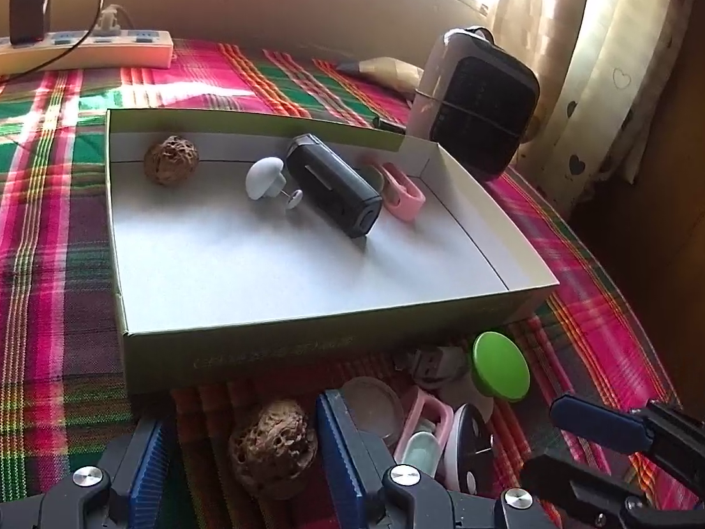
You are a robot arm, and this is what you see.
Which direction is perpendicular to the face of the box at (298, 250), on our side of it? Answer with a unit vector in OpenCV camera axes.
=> [0.41, -0.68, -0.61]
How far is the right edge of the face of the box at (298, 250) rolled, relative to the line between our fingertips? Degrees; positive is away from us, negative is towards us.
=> 12
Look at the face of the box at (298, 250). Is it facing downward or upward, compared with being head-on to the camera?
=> up
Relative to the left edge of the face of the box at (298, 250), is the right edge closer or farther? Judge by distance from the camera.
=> farther
